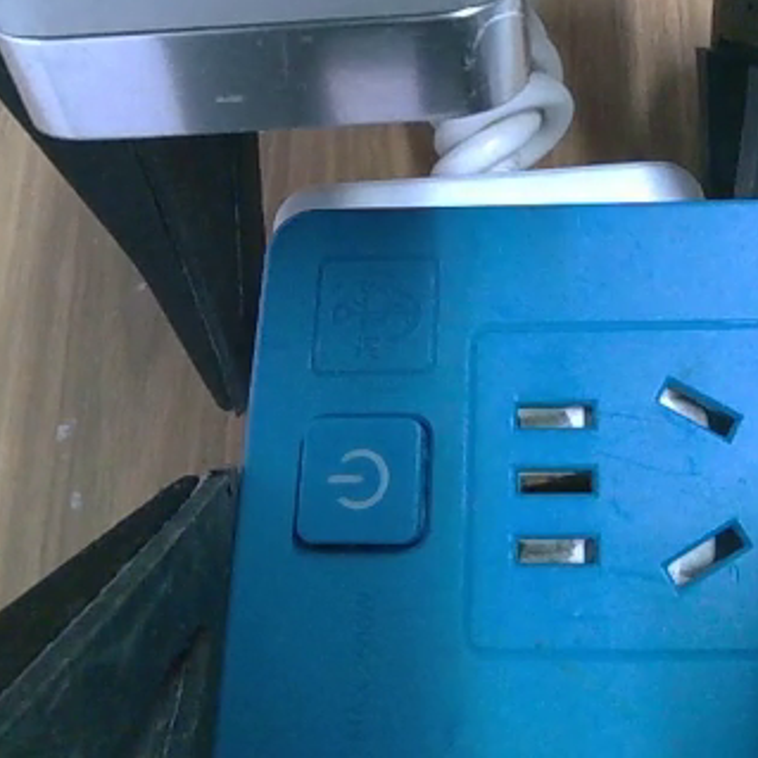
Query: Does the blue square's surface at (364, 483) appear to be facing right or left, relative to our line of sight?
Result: Left
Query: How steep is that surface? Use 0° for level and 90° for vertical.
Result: 7°
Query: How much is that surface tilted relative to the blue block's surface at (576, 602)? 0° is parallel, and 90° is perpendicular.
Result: 4°
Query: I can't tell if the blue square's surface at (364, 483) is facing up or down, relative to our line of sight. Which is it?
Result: Up
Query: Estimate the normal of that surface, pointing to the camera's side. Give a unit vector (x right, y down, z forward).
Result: (-0.22, -0.31, -0.92)
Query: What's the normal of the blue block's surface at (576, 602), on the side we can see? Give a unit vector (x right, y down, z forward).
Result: (-0.20, -0.25, -0.95)
